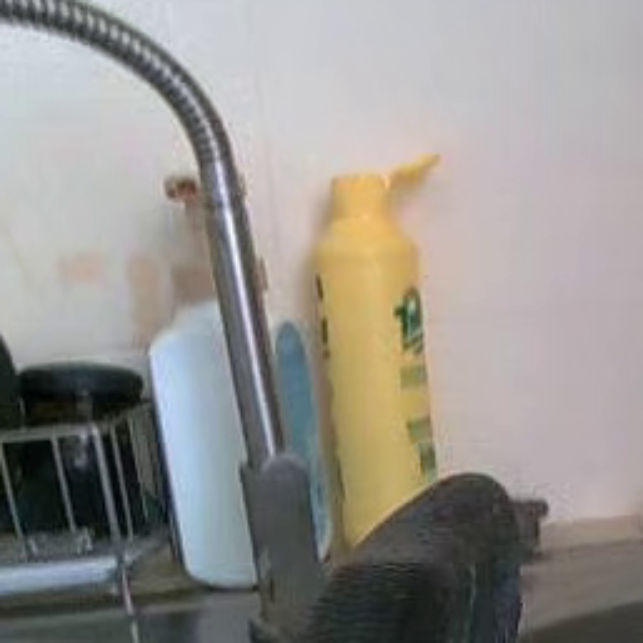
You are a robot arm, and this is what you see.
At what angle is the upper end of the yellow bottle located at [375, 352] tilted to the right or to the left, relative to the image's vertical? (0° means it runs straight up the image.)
to the left by 6 degrees
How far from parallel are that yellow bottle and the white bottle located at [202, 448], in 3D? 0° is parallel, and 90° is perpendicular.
5 degrees
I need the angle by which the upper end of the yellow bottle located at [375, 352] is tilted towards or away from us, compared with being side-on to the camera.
away from us by 1 degree
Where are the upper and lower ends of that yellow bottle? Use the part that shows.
[355, 157] and [396, 540]
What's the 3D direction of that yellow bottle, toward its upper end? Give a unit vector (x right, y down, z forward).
[-0.09, -0.99, 0.05]
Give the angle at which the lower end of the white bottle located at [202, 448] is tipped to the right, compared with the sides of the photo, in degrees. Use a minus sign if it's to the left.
7
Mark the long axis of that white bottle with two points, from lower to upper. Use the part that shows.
[218, 591] and [185, 304]
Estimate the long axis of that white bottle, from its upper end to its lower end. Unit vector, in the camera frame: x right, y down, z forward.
[0.08, 1.00, 0.02]
